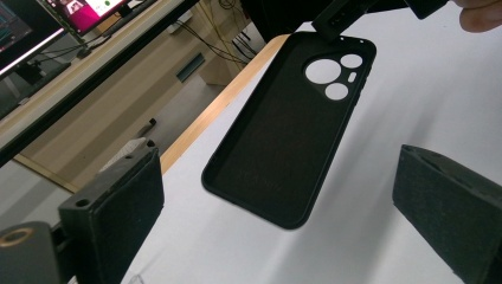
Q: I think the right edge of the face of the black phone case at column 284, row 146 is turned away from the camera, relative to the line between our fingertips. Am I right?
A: no
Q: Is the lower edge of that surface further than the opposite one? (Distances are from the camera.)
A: no
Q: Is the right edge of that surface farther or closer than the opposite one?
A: closer
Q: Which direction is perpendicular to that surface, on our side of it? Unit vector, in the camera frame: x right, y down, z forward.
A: (-0.23, -0.53, -0.81)
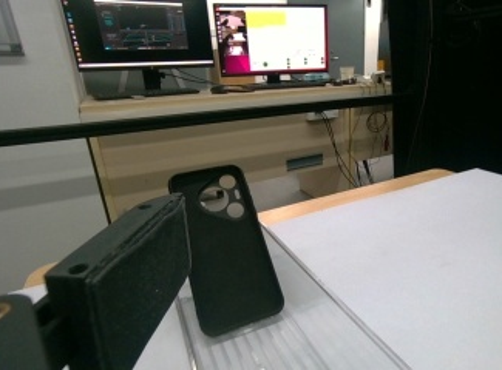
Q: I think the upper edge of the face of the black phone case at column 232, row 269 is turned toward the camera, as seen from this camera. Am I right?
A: no
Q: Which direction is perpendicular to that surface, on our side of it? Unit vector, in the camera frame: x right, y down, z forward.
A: (0.07, -0.49, -0.87)
